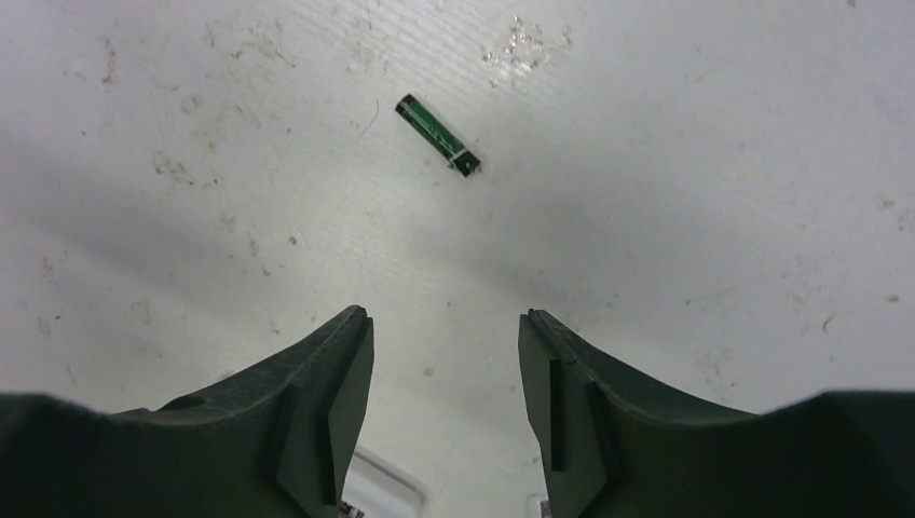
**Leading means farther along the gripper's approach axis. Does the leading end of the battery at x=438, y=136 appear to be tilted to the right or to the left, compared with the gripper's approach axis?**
left

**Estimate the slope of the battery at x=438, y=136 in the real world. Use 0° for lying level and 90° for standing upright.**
1°

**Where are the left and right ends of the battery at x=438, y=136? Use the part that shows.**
x=401, y=99 and x=474, y=171

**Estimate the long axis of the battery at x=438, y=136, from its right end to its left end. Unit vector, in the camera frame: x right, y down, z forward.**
[-0.71, -0.69, -0.14]

